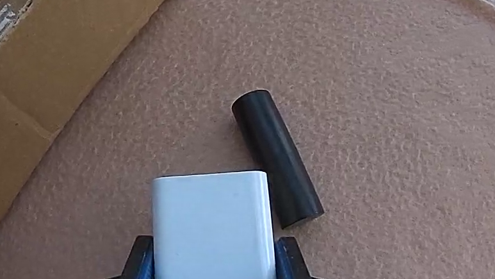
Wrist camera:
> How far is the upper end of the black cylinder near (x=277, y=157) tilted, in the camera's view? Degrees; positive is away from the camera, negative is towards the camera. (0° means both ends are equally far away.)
18
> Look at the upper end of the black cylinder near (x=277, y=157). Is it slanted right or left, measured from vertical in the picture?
Left.
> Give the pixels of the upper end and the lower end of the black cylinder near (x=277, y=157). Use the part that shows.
(x=247, y=92) and (x=306, y=221)
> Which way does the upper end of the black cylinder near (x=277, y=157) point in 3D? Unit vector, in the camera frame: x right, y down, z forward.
[-0.38, -0.85, 0.36]
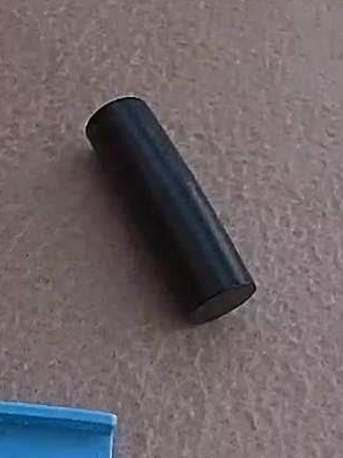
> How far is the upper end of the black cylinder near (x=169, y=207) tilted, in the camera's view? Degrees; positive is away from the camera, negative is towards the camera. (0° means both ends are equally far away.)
25
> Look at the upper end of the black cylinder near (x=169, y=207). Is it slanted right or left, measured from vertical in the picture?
Left.
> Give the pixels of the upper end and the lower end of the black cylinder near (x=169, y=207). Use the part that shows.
(x=105, y=104) and (x=228, y=312)
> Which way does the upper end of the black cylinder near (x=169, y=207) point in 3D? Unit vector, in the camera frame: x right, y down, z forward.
[-0.45, -0.80, 0.39]
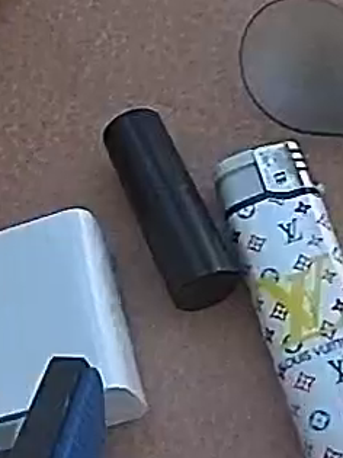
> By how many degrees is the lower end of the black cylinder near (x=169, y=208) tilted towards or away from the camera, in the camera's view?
30 degrees towards the camera.
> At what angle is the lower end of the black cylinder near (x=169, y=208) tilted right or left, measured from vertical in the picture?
27 degrees right.
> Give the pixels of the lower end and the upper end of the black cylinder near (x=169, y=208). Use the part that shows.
(x=218, y=303) and (x=122, y=112)
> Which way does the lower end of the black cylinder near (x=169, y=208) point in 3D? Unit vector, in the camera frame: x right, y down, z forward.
[0.39, 0.78, -0.48]
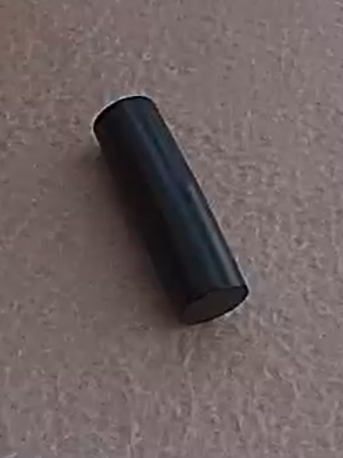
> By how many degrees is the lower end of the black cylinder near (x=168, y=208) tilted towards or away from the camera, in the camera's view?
26 degrees towards the camera.
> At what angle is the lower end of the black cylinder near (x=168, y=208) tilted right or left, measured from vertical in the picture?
26 degrees right.
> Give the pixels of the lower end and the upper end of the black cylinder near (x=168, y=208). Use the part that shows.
(x=217, y=316) and (x=114, y=102)
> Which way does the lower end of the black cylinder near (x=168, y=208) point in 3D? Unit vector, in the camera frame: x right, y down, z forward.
[0.39, 0.82, -0.41]
